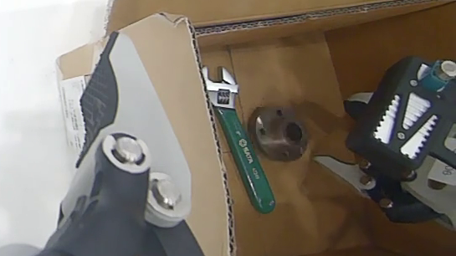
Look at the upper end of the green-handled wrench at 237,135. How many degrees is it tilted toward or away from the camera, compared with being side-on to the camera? 11 degrees toward
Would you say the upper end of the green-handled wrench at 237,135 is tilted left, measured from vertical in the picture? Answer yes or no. yes
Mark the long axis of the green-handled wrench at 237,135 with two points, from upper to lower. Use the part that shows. 210,65 and 264,212
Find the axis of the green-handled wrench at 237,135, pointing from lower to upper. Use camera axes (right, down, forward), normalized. x=-0.26, y=-0.95, z=-0.17
